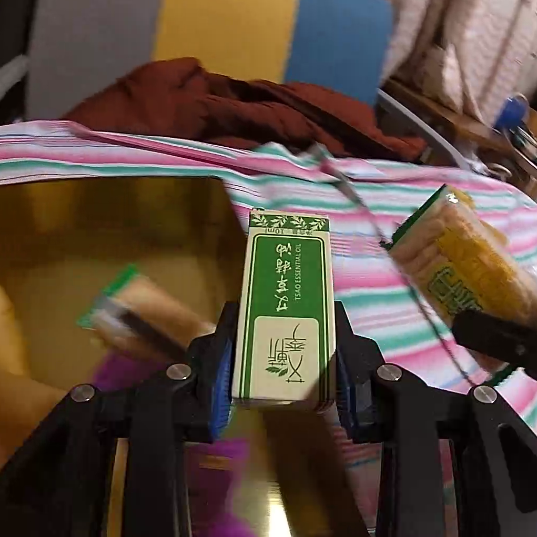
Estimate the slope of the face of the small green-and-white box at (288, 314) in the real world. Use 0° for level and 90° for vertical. 17°
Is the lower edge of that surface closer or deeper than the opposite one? closer
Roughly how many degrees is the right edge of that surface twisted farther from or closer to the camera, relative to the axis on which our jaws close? farther from the camera by 1°
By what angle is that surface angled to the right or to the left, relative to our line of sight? to the right by 3°
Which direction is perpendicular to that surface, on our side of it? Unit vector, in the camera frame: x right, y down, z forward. x=-0.01, y=-0.51, z=-0.86
